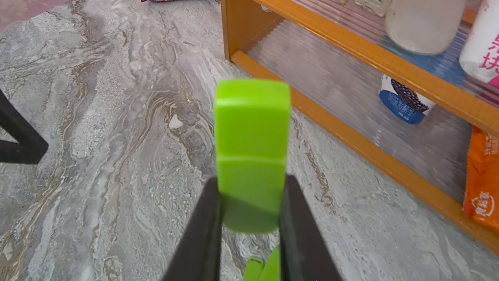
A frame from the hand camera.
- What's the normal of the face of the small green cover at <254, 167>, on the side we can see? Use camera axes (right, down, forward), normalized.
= x=-0.07, y=0.73, z=-0.68
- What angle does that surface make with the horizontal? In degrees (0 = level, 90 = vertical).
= 76°
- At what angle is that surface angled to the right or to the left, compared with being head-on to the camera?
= 5° to the left
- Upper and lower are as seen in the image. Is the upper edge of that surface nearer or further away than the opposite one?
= nearer
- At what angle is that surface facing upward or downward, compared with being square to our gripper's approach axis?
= 0°
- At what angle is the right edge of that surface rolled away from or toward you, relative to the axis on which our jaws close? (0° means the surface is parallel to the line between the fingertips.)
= 4° toward me
